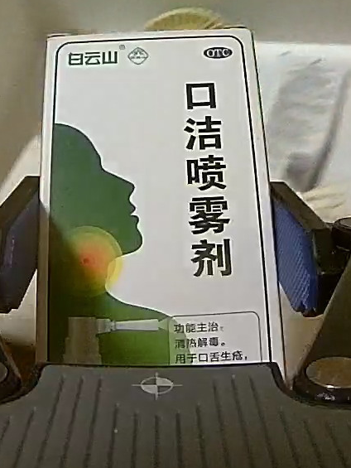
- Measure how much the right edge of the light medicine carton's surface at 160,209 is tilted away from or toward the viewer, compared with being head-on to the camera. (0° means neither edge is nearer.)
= toward by 2 degrees
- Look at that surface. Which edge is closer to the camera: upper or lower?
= lower
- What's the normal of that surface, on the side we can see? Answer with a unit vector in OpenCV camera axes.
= [-0.02, -0.23, -0.97]
